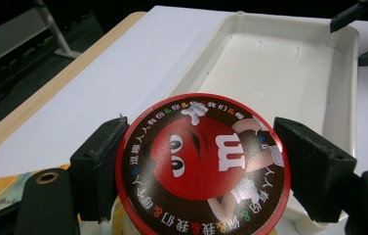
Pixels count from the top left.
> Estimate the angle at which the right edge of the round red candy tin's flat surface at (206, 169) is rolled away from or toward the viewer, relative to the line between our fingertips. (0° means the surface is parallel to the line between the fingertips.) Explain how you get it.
Normal (right, down, forward): (0.01, -0.50, -0.87)
Line between the fingertips: (1.00, 0.00, 0.01)
Result: 0°
